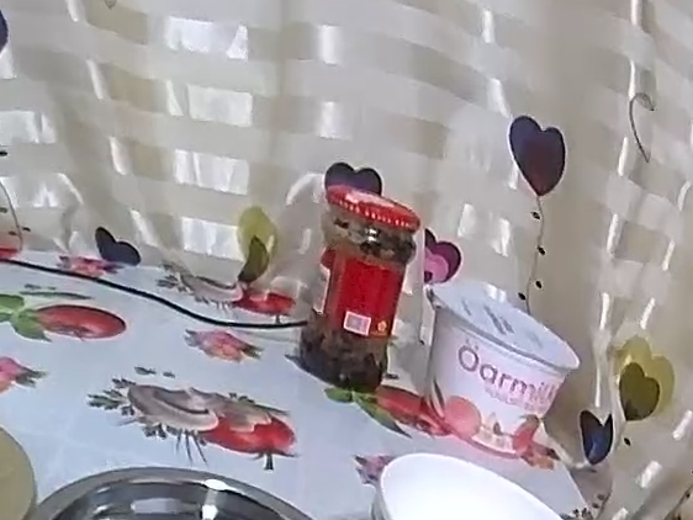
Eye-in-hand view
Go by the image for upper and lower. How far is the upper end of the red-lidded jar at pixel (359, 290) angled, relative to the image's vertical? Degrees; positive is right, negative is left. 13
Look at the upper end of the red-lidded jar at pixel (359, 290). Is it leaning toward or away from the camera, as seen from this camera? toward
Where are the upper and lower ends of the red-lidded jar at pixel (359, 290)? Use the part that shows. (378, 195) and (335, 386)
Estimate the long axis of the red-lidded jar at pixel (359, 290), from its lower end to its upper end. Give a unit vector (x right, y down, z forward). x=0.26, y=-0.94, z=-0.22
